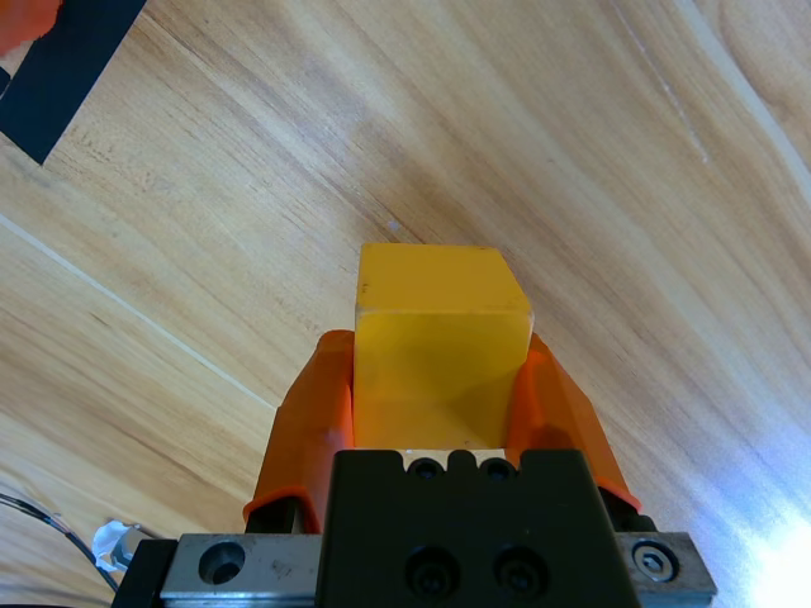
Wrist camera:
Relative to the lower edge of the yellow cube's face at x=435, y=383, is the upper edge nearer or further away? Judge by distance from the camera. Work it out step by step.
Normal (right, down, forward): x=0.04, y=0.42, z=-0.91
Result: nearer
